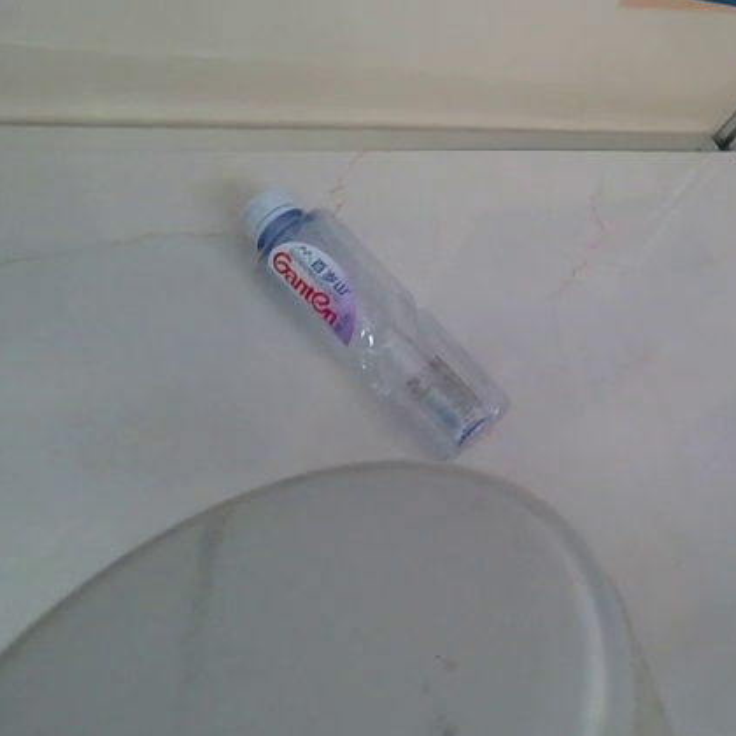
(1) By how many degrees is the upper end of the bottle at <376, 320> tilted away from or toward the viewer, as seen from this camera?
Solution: away by 11°
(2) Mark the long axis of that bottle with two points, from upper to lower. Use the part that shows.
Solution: <258, 194> and <483, 435>
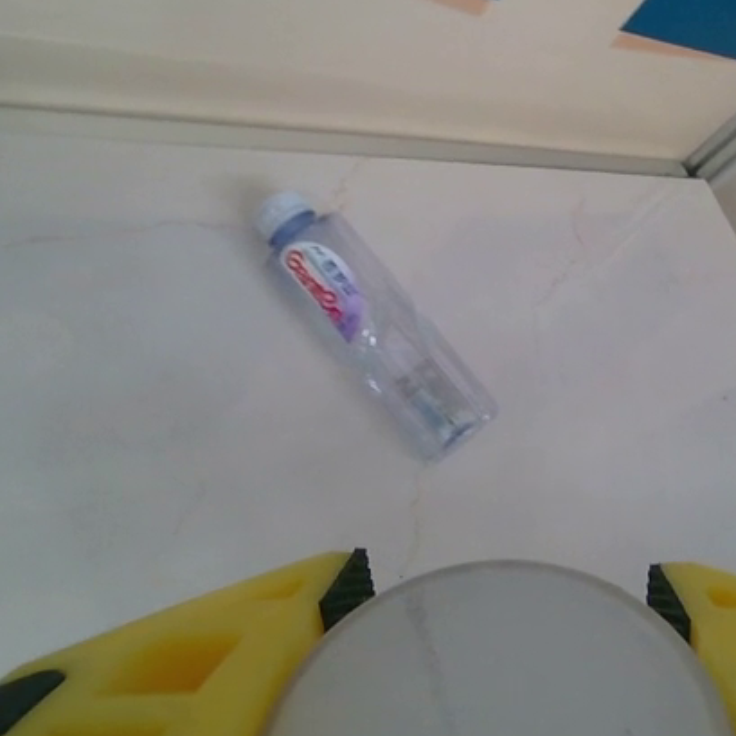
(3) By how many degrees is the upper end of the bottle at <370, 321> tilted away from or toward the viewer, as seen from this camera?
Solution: away by 7°
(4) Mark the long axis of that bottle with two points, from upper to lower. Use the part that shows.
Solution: <273, 195> and <463, 441>
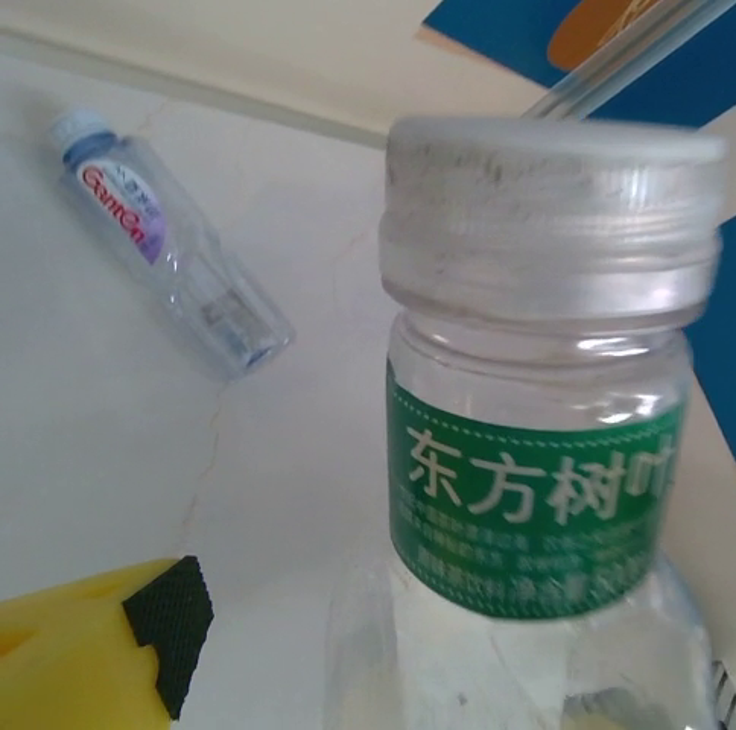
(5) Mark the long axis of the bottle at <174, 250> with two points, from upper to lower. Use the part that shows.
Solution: <65, 114> and <265, 363>
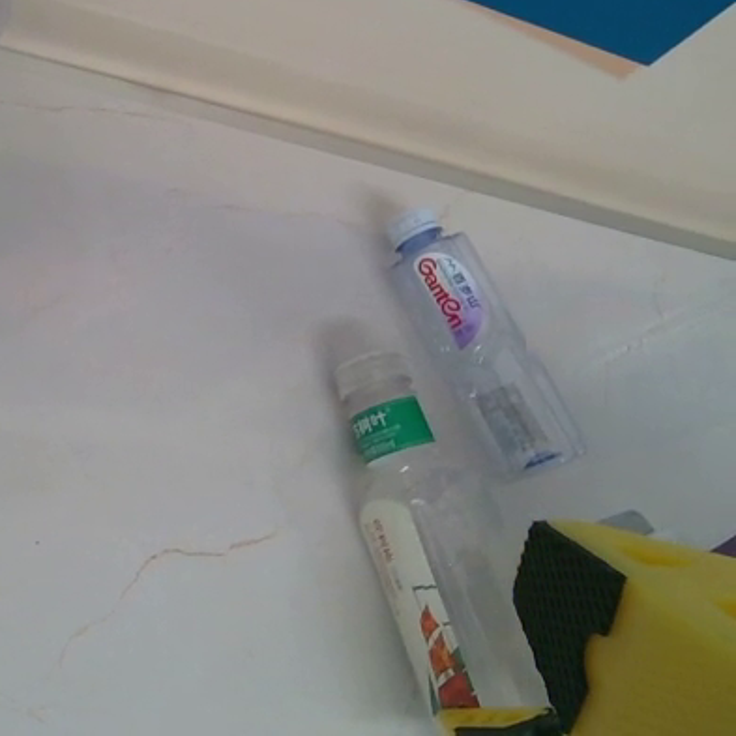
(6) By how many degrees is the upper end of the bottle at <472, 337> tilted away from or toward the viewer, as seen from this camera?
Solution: away by 3°
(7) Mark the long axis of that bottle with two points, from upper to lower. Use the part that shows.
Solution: <404, 216> and <546, 469>
